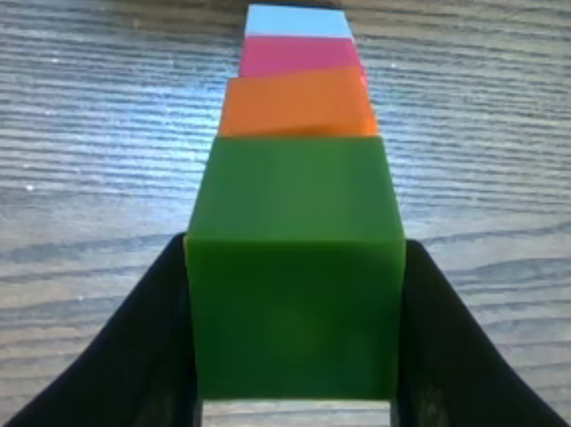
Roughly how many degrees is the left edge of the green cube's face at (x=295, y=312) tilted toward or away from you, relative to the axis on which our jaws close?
4° toward me

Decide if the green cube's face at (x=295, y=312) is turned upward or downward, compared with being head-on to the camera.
Downward

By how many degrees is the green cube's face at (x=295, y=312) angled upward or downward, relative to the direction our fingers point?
21° upward

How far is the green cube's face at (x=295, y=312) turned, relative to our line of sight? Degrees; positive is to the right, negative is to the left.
0

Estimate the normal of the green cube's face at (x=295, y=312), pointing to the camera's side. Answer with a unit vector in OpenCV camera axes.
x=-0.01, y=0.42, z=-0.91

